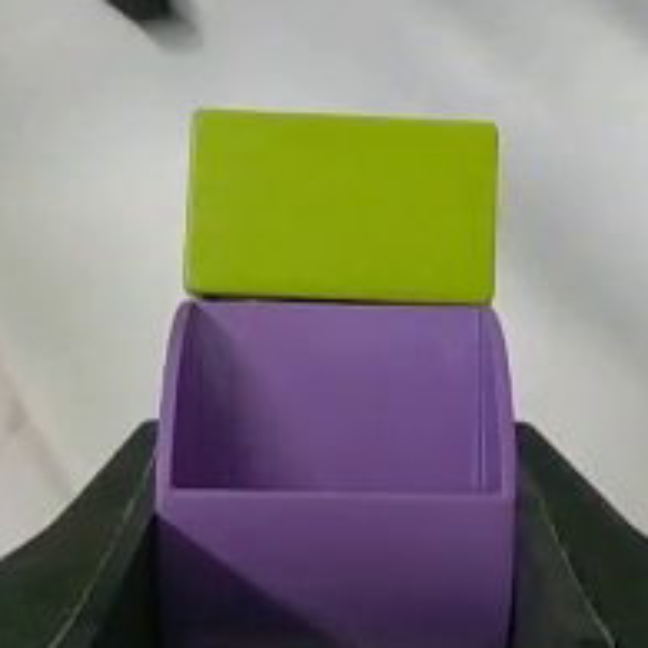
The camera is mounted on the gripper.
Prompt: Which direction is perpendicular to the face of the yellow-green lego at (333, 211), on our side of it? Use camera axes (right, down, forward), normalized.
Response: [0.02, -0.15, -0.99]

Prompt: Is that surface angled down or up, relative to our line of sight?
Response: up

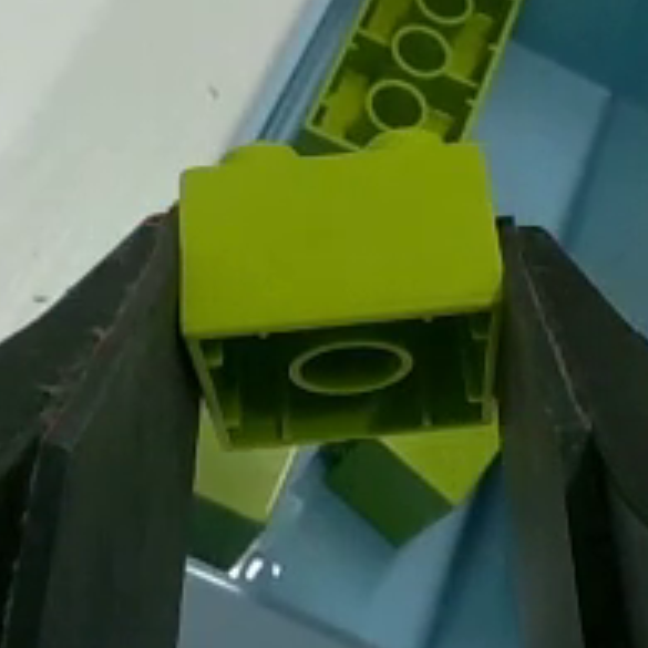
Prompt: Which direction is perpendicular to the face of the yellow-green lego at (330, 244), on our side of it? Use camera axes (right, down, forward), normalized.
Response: [-0.08, -0.46, -0.89]

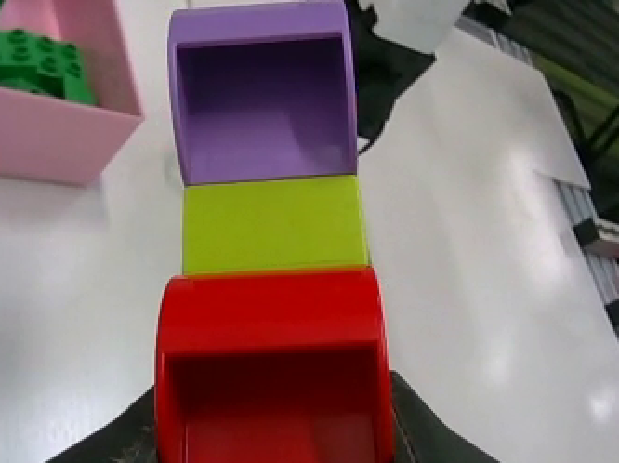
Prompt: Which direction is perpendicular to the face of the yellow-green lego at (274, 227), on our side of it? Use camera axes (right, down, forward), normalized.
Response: [0.00, -0.42, -0.91]

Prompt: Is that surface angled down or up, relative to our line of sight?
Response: up

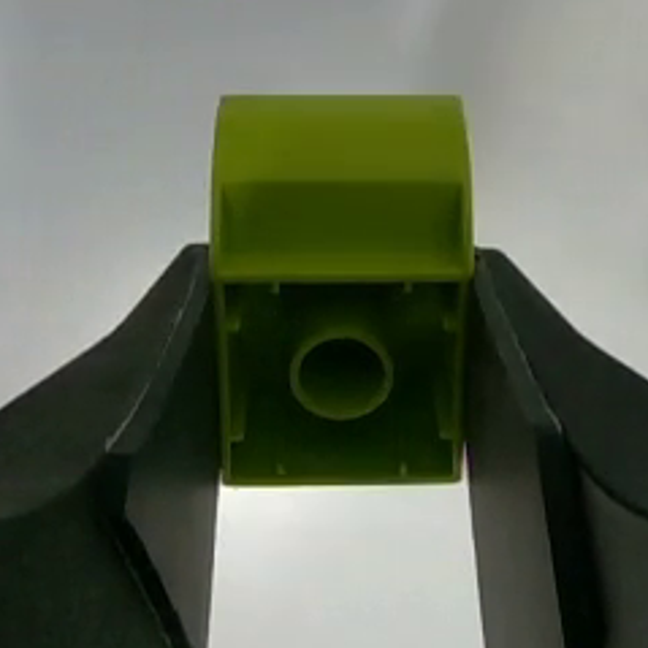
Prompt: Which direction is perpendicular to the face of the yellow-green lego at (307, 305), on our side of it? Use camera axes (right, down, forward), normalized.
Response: [0.05, 0.28, -0.96]

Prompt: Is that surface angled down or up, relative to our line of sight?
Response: down

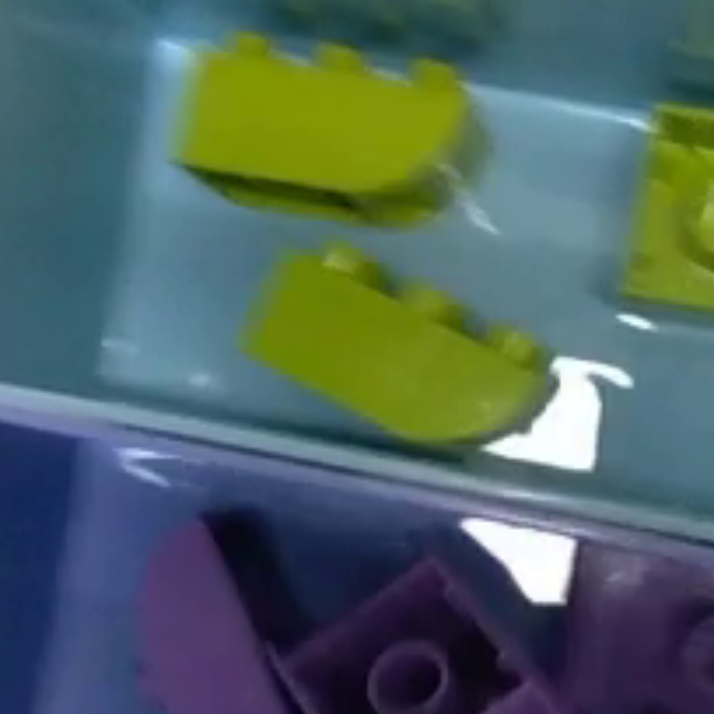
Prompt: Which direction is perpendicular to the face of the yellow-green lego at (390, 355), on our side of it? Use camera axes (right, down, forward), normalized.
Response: [-0.23, -0.09, -0.97]

